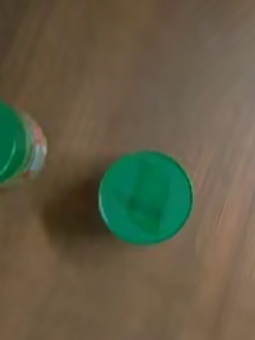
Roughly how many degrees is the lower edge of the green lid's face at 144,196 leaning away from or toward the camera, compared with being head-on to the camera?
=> 1 degree toward
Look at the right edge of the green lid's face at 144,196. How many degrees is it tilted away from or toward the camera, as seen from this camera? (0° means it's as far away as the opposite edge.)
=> 4 degrees toward
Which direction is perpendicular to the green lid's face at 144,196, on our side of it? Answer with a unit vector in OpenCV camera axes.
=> [-0.10, -0.07, -0.99]
